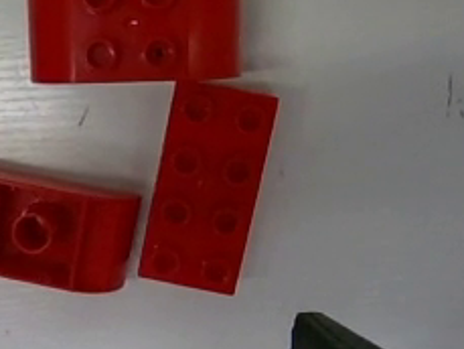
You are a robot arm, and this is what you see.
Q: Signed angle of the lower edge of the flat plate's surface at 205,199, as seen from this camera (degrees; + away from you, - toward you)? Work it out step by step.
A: Normal (right, down, forward): x=0.07, y=0.14, z=-0.99
Result: 10
